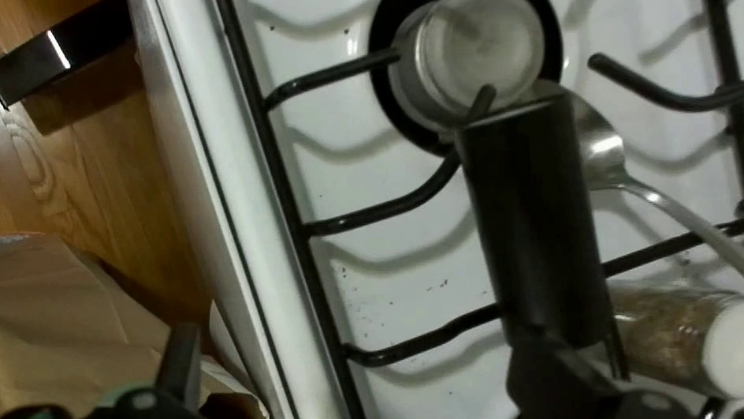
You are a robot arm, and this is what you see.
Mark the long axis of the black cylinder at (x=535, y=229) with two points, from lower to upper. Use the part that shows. (x=565, y=349) and (x=506, y=109)
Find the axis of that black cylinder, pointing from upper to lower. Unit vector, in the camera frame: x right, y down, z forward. [0.29, 0.95, 0.13]
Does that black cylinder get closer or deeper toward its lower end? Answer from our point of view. deeper
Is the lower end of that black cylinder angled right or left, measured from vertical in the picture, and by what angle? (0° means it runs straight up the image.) right by 14°
